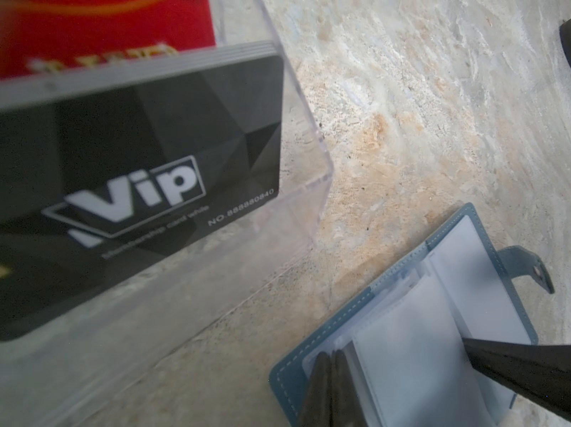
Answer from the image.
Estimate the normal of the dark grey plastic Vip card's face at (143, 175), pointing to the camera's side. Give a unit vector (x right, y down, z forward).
(0.58, 0.68, -0.44)
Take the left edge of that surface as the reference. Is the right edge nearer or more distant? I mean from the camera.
more distant
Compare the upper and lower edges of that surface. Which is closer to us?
upper
